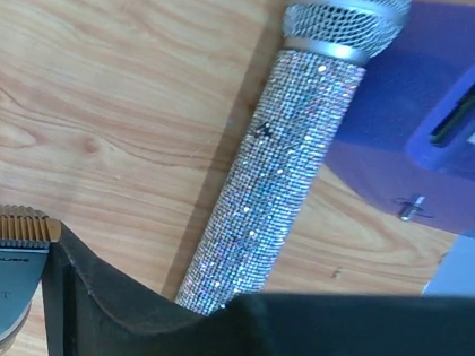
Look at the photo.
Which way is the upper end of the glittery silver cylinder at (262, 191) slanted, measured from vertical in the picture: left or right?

Right.

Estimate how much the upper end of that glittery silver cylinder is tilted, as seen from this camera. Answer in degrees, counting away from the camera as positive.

-7

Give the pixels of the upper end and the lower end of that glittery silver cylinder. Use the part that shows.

(321, 55) and (207, 317)

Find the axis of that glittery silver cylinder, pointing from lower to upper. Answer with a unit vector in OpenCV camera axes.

[0.35, -0.93, -0.11]

